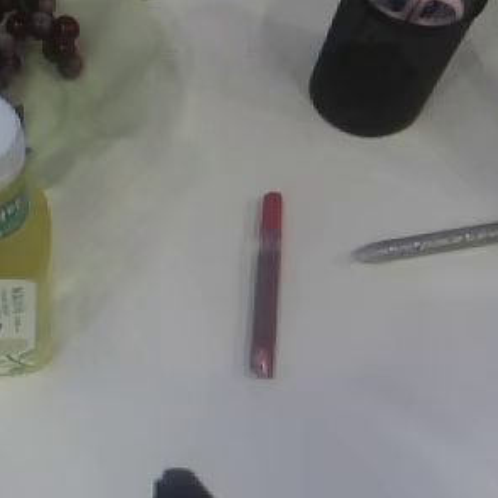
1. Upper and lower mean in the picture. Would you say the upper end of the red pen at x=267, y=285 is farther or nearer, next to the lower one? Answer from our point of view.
Farther.
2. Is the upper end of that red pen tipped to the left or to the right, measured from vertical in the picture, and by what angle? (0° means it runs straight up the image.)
Right by 4 degrees.
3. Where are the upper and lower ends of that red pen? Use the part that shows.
x=273, y=192 and x=261, y=378
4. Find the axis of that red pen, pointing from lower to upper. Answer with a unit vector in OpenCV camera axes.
[0.06, -0.86, 0.51]
